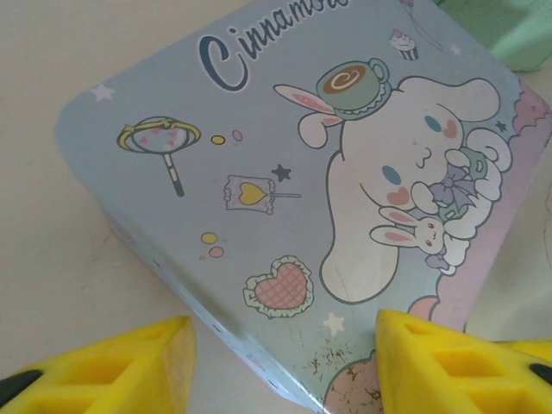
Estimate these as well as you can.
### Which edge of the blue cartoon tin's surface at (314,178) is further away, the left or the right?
right

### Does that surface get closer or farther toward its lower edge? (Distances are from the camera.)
closer

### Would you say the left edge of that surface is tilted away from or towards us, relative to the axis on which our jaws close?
towards

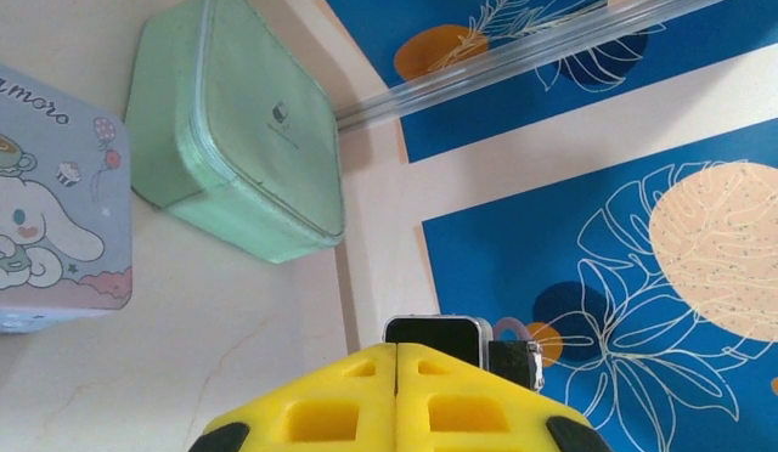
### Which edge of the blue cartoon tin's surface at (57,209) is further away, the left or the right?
right

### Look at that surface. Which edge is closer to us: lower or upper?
lower

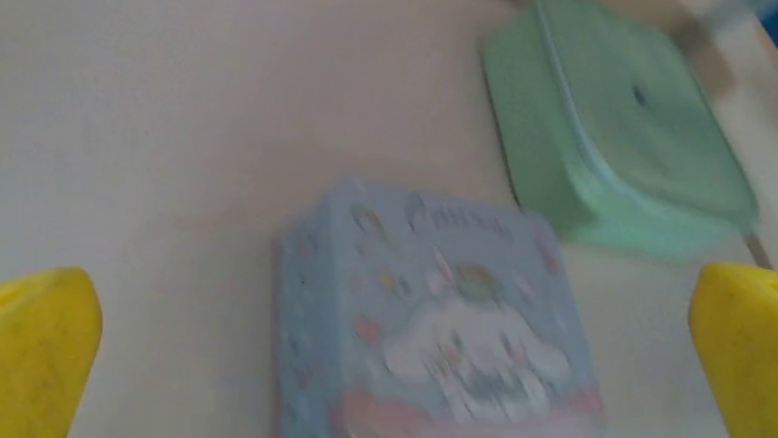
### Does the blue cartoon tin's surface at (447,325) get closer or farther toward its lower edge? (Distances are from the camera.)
closer

